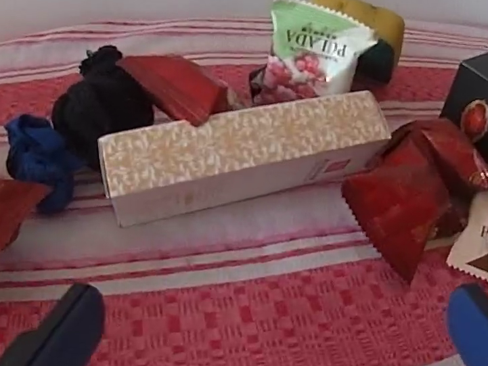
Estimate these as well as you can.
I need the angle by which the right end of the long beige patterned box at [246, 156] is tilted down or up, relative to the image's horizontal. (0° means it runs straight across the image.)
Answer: up by 14 deg
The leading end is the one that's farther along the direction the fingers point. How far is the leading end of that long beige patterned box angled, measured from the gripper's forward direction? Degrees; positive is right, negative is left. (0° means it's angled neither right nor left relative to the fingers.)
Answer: 68
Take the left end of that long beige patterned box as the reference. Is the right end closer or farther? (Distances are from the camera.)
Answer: farther
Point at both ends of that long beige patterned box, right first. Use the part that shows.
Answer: [386, 121] and [106, 192]
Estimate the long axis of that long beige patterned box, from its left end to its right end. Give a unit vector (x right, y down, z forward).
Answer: x=0.94, y=-0.26, z=0.24
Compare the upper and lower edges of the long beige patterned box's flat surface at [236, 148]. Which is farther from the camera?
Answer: upper
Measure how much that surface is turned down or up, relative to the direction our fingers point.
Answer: up by 38 deg
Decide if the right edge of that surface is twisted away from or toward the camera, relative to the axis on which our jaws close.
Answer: away
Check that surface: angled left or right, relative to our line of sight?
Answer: right
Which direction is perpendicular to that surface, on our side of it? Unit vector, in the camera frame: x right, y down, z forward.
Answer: x=0.17, y=-0.34, z=-0.92
